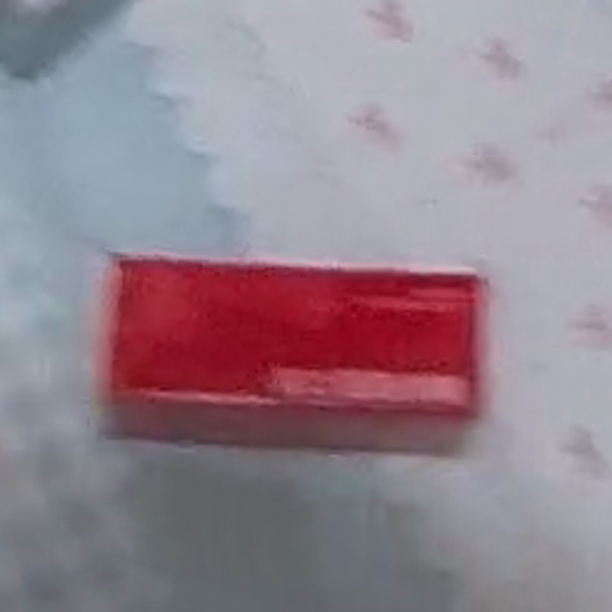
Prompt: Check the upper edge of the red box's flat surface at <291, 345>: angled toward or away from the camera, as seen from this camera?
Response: Away.

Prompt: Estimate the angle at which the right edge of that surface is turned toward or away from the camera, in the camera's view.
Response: 0 degrees.

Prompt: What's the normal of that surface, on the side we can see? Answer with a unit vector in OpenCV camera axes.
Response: [0.01, -0.24, -0.97]

